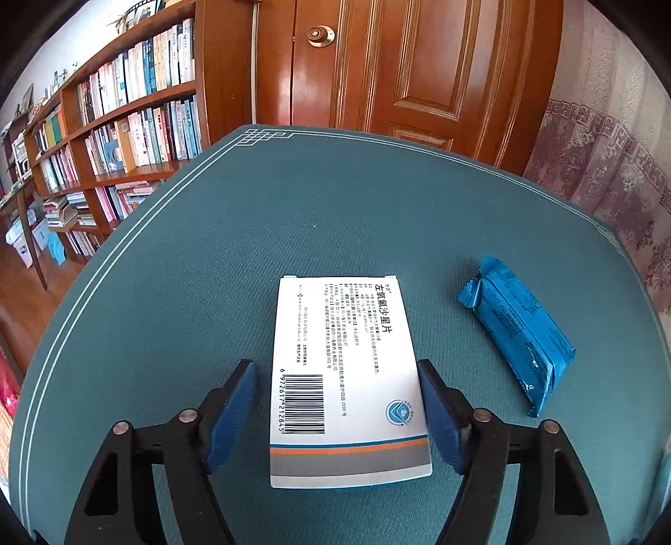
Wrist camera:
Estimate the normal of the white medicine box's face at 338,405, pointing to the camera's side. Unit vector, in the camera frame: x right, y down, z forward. [0.02, -0.62, -0.78]
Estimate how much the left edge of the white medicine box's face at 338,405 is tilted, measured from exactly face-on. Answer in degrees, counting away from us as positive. -2
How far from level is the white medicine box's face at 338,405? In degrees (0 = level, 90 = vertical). 3 degrees
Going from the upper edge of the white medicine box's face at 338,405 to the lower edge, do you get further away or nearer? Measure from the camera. nearer
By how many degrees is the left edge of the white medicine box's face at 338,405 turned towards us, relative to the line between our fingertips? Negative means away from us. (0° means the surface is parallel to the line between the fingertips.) 1
